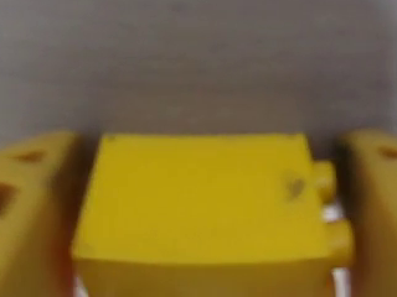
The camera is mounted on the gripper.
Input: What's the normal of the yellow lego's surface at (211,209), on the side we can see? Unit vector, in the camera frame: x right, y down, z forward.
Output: (-0.03, -0.79, -0.62)
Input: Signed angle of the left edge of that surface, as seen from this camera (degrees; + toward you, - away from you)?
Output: -2
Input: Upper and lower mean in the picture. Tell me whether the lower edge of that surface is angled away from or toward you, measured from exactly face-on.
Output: toward me
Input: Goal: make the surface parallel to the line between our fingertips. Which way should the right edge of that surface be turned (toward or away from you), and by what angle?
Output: turn it away from me by 2°
